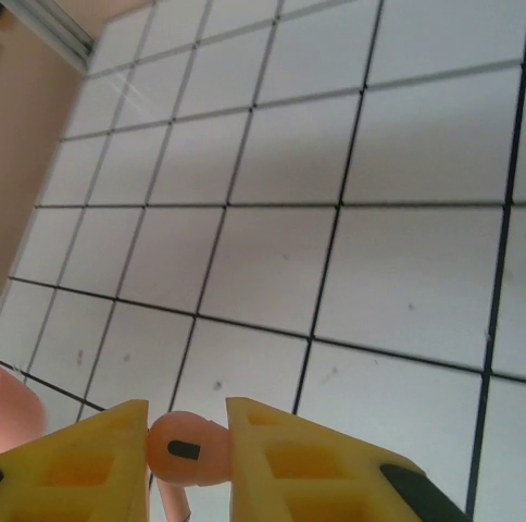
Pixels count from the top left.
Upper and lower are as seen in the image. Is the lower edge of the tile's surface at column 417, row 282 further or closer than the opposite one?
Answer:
Closer.
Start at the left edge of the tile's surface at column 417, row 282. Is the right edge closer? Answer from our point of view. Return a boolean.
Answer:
True
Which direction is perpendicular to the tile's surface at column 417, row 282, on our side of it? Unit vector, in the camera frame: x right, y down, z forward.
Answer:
(-0.43, -0.34, -0.84)
